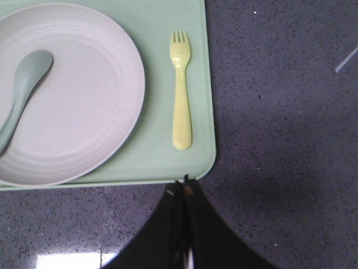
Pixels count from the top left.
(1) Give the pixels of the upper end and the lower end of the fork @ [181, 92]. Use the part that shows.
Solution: [180, 31] and [181, 149]
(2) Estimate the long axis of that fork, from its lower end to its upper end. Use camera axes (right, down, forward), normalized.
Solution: x=-0.01, y=-0.97, z=0.25
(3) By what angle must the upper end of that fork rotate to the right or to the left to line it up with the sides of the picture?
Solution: turn it 1 deg to the right
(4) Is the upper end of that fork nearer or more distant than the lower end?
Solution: more distant
